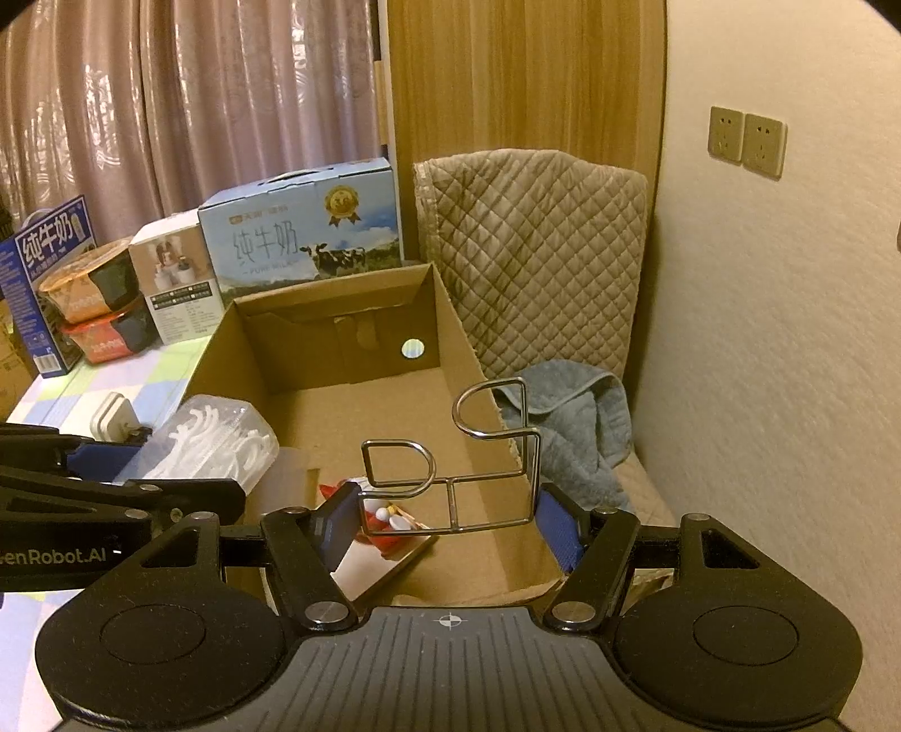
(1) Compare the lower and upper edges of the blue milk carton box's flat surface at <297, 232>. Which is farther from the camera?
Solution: The lower edge
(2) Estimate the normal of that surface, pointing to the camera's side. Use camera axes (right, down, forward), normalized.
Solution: x=0.22, y=0.56, z=-0.80
